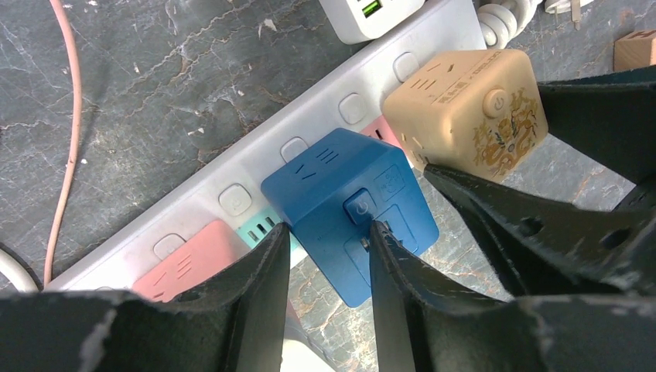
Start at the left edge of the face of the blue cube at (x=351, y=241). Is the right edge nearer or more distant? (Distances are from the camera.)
more distant
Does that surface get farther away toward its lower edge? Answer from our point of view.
yes
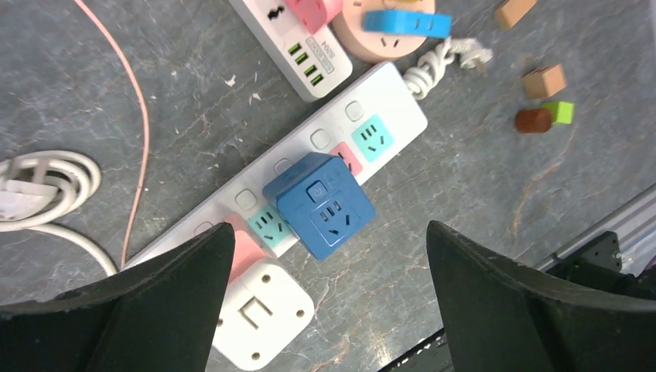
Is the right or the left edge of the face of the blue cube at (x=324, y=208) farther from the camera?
right
